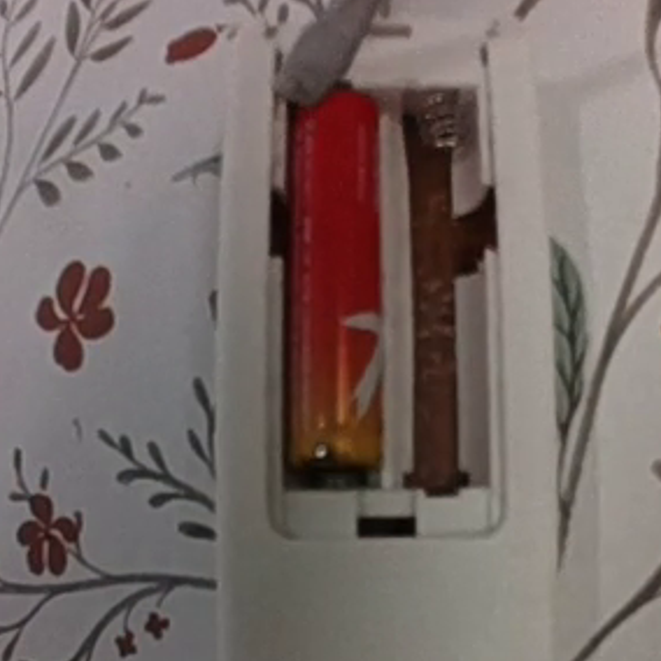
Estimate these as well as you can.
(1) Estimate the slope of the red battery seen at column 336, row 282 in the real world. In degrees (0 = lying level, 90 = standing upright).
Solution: 0 deg.
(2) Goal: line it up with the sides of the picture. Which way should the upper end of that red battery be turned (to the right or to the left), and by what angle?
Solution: 0 deg.
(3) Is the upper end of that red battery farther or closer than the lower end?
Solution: Farther.
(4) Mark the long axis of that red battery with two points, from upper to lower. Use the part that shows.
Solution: column 336, row 91 and column 338, row 473
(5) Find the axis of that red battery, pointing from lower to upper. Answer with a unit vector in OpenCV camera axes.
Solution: [-0.01, -0.97, 0.23]
